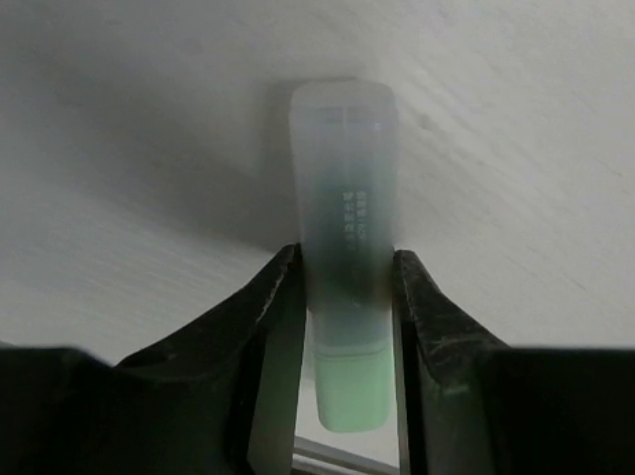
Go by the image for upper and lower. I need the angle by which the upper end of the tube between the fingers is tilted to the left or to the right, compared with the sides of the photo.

left by 3 deg

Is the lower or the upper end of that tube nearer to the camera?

upper

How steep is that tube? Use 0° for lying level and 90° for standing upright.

8 deg

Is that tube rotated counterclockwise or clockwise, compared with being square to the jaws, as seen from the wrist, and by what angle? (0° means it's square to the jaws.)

CCW by 1 deg

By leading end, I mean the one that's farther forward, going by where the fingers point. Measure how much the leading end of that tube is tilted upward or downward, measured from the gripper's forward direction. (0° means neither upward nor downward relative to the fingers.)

up by 68 deg

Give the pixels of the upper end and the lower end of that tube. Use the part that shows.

(x=339, y=79) and (x=359, y=432)

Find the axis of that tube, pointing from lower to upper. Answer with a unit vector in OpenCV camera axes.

[-0.08, -0.84, -0.54]

